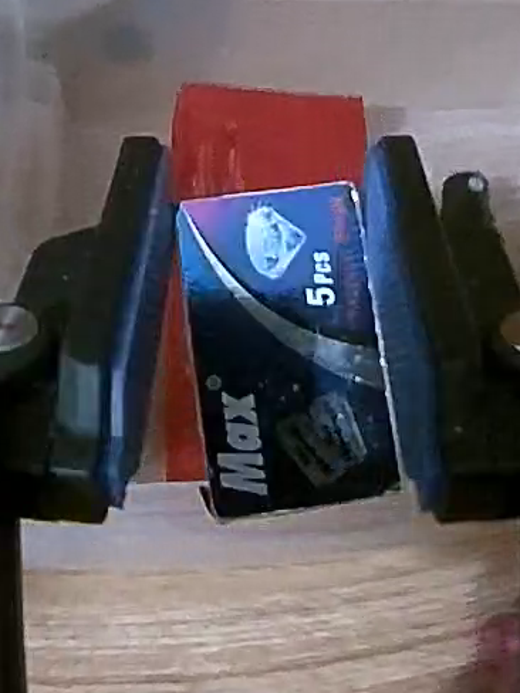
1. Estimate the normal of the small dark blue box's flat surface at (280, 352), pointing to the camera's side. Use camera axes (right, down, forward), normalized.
x=0.04, y=-0.13, z=-0.99
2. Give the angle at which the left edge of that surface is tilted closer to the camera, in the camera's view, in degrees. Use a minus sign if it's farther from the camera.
4
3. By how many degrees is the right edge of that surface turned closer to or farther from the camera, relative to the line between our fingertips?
farther from the camera by 2 degrees
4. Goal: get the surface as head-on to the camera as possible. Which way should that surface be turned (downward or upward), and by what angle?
turn it downward by 7 degrees
